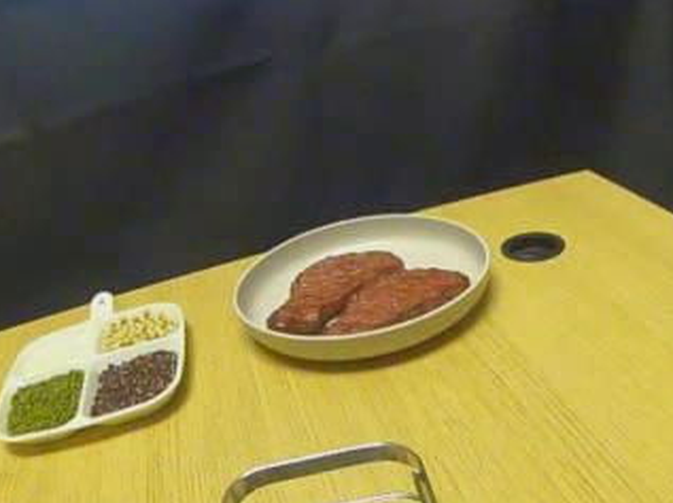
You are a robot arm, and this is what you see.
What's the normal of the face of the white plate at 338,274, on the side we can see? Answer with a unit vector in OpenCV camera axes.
x=-0.22, y=-0.87, z=-0.44
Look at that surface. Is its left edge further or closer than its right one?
further
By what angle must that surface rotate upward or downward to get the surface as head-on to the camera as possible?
turn it 61° downward
